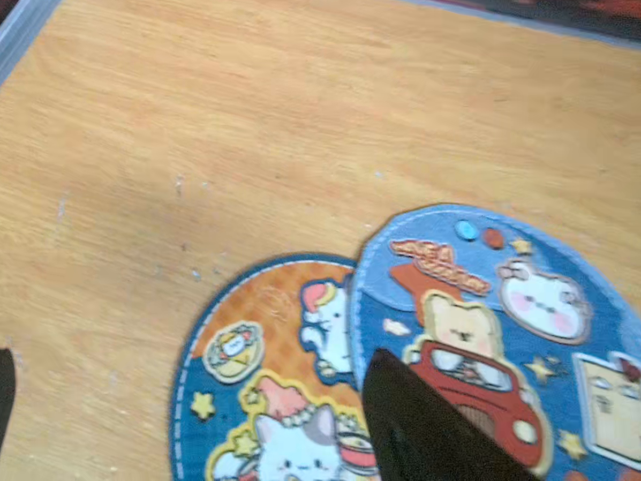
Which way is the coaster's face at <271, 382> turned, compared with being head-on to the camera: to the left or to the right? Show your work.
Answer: Normal (right, down, forward): [0.33, -0.33, -0.88]
Result: right
